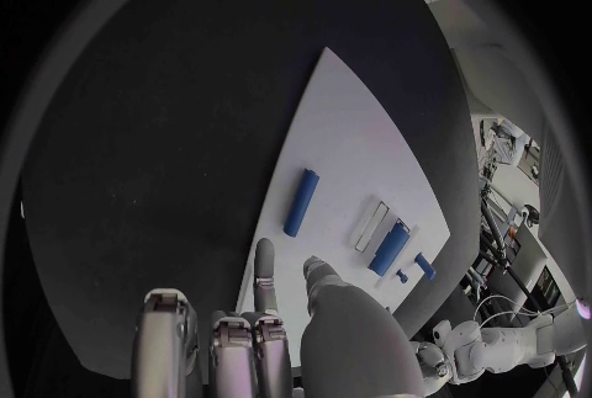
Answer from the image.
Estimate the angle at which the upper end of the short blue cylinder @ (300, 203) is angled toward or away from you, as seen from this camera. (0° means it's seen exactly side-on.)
13 deg toward
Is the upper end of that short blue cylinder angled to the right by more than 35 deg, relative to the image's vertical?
no
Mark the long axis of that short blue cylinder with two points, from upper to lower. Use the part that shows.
(313, 171) and (288, 235)
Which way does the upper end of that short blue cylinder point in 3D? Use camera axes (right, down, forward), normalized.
x=0.40, y=-0.89, z=-0.20
